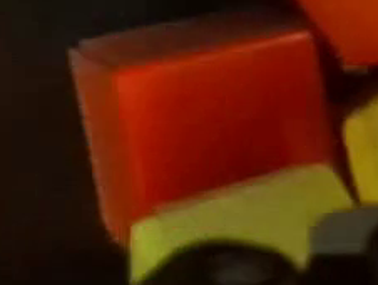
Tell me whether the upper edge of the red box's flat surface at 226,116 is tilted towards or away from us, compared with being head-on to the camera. Towards us
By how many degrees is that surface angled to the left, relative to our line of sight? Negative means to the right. -15
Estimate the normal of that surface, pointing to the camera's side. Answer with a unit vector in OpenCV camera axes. x=0.23, y=0.20, z=-0.95
